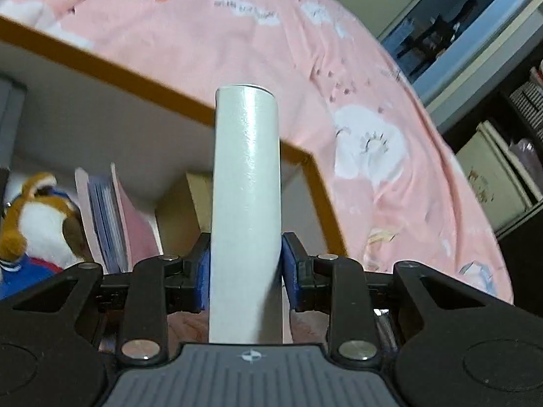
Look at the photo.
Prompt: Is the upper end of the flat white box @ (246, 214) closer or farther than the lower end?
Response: Farther

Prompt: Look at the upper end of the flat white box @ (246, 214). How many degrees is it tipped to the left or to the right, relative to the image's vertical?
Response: To the right by 2 deg

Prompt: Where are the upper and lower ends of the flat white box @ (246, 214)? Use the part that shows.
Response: (250, 84) and (243, 344)

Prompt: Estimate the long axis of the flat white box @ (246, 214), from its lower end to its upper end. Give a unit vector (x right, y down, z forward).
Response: [0.01, -0.98, 0.19]

